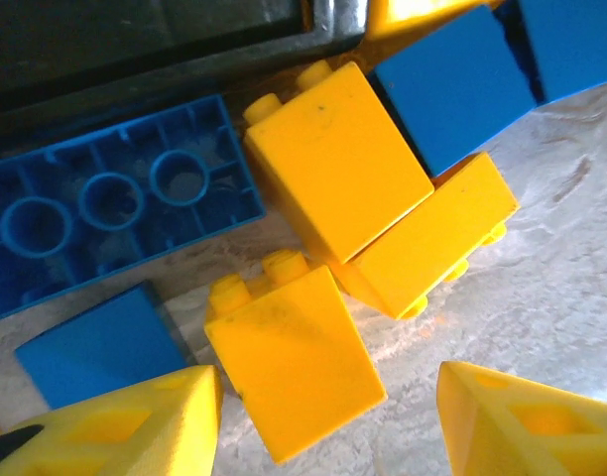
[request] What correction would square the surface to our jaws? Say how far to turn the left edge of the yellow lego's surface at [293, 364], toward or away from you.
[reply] Turn it away from me by 11 deg.
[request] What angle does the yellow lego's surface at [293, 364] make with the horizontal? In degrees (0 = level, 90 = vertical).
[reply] 5 deg.
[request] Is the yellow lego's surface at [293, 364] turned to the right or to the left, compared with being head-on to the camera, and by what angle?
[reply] To the right by 7 deg.
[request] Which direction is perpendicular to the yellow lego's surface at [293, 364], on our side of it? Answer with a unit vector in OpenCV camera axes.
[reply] [0.13, 0.01, -0.99]
